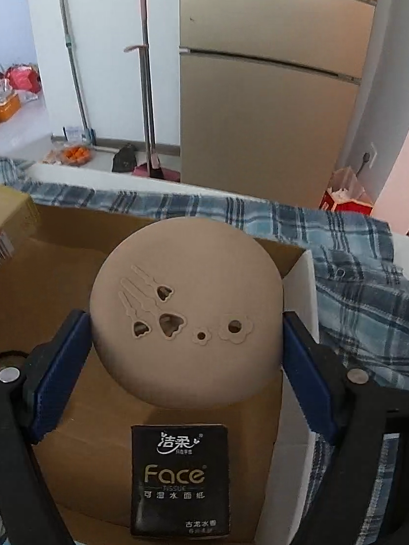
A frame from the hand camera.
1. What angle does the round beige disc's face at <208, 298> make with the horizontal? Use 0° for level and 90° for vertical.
13°
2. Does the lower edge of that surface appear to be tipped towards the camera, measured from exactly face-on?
yes
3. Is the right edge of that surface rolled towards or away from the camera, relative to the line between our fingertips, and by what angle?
6° towards
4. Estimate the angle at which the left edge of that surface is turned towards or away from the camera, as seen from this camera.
1° away
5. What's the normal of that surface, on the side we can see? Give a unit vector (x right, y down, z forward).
x=-0.03, y=-0.39, z=-0.92
